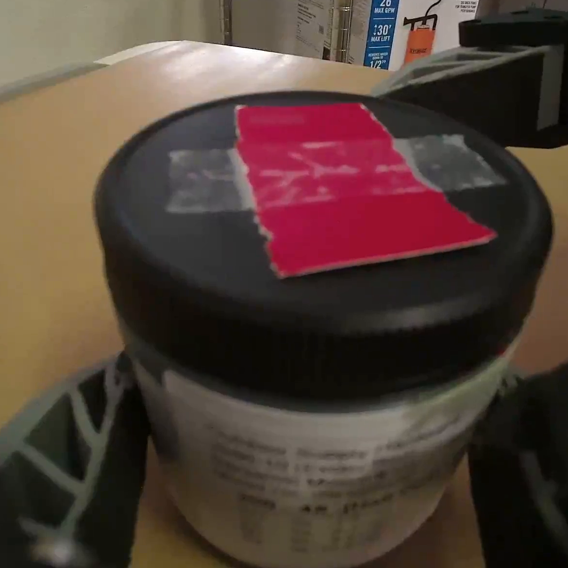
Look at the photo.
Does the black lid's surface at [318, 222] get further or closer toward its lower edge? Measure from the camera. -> closer
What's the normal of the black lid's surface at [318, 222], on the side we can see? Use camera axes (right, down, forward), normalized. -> [0.01, -0.66, -0.75]
